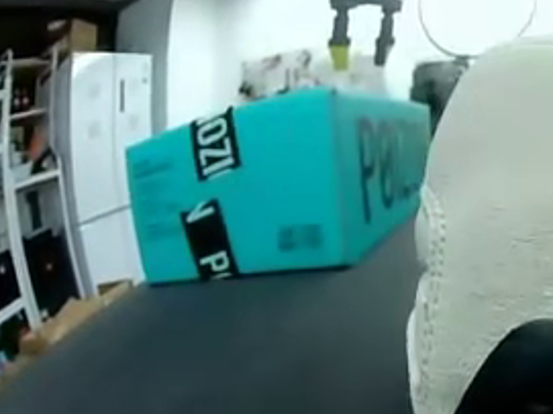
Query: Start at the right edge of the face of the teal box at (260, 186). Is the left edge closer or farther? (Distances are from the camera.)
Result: Farther.
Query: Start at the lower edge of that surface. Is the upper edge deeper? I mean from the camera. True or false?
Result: False.
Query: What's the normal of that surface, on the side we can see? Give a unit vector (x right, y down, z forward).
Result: (-0.49, 0.21, -0.85)
